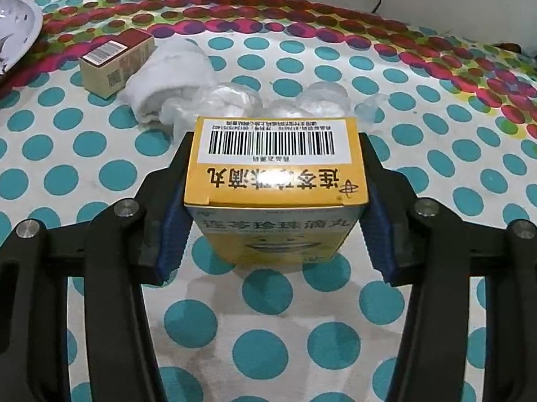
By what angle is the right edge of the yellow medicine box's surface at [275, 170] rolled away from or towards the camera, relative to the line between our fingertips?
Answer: 0°
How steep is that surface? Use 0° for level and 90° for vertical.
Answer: 13°
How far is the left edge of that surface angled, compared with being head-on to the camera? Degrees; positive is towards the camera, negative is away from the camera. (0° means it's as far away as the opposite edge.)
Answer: 0
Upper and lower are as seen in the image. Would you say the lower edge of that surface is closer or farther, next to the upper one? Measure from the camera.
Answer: closer
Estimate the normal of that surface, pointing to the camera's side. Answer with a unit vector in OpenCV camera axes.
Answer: [-0.01, -0.38, -0.93]
